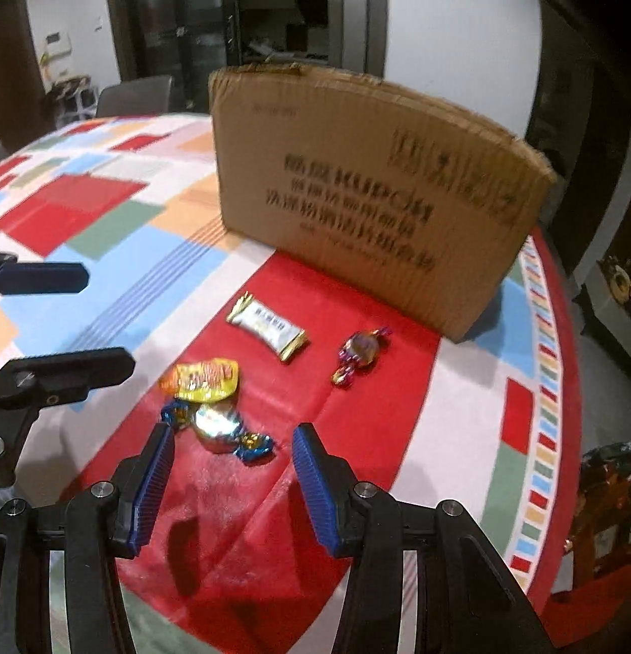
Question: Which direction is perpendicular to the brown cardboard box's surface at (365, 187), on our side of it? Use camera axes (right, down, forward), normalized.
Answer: [-0.49, 0.65, -0.58]

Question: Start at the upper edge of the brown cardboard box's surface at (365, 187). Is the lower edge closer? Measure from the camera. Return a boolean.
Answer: false

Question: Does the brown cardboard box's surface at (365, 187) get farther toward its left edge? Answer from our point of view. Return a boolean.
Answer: true

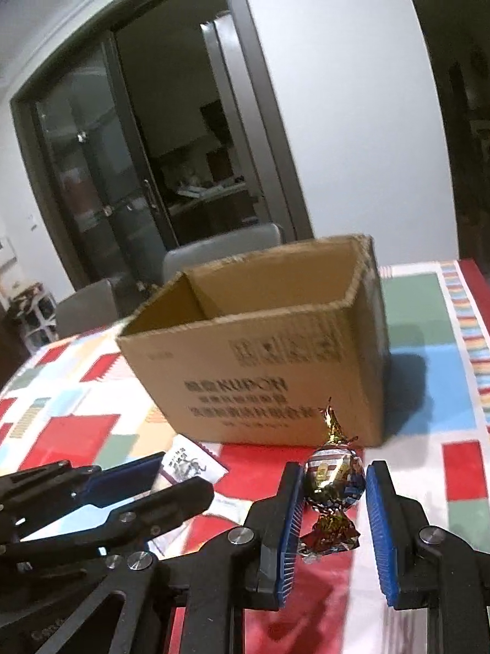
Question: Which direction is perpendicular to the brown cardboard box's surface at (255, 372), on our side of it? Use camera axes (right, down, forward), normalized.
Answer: [-0.37, 0.57, -0.73]

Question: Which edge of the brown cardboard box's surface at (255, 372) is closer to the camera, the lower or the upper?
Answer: upper

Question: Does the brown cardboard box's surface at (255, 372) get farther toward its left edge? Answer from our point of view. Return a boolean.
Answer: true

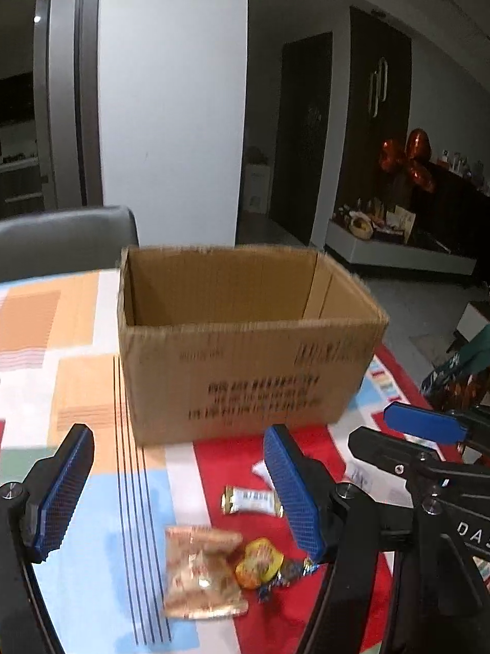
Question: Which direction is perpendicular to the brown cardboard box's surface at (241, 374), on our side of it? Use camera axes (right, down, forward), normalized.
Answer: [0.26, 0.61, -0.75]

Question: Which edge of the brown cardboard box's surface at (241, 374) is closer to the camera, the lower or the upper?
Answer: upper

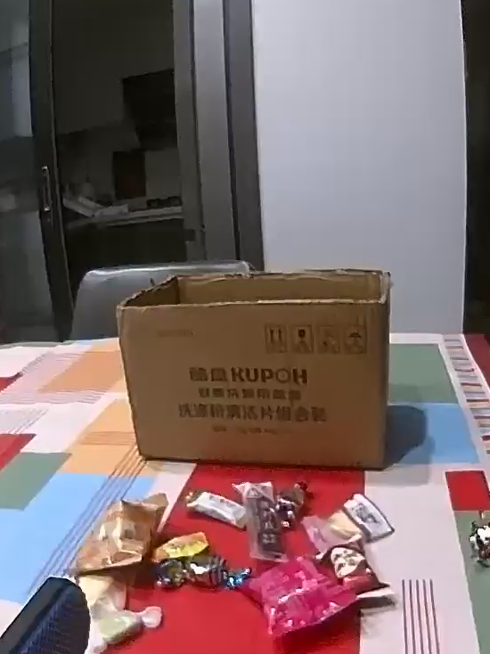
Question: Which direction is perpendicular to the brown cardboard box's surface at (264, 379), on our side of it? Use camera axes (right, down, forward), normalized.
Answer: [-0.26, 0.30, -0.92]

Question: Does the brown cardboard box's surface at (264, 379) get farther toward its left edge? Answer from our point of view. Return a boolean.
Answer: true

